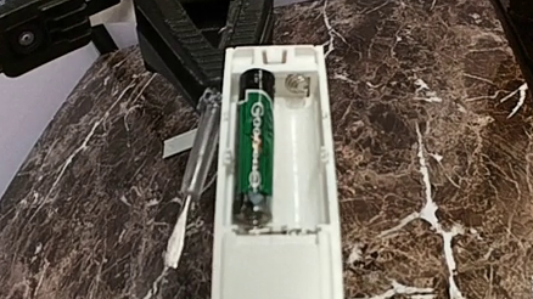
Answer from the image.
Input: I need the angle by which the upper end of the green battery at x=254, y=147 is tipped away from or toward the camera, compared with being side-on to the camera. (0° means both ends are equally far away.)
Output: Away from the camera by 32 degrees.
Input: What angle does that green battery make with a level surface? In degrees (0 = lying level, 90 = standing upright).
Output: 16 degrees.
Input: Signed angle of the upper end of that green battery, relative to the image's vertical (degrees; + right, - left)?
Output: 1
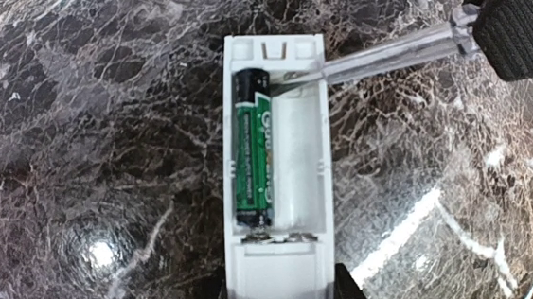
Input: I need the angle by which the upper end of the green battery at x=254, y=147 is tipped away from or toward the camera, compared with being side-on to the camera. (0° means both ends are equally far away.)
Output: Away from the camera by 10 degrees.
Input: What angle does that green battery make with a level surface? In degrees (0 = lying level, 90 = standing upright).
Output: 3 degrees.
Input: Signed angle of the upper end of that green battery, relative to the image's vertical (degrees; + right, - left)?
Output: 1
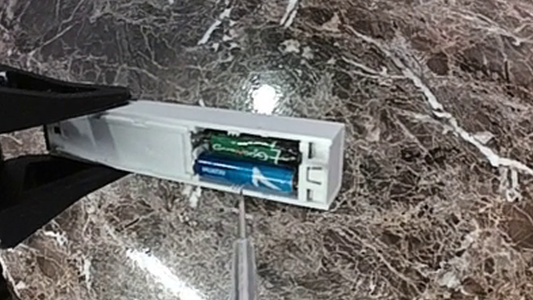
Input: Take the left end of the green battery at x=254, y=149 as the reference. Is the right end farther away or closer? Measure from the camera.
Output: Closer.
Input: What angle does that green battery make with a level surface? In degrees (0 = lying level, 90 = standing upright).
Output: 1 degree.
